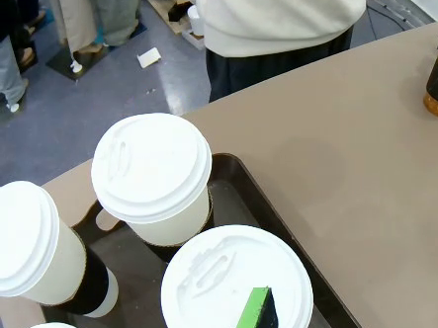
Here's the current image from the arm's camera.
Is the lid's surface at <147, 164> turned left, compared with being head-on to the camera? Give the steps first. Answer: Normal (right, down, forward): x=-0.11, y=-0.45, z=-0.89
Result: Yes
